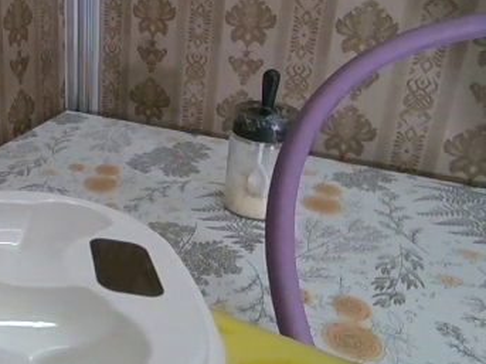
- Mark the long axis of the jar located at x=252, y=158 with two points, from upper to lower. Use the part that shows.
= x=265, y=101 and x=238, y=215
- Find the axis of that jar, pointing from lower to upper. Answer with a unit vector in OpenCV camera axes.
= (0.20, -0.88, -0.44)
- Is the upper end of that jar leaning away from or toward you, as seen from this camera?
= Toward
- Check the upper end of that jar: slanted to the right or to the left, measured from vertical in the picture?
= Right
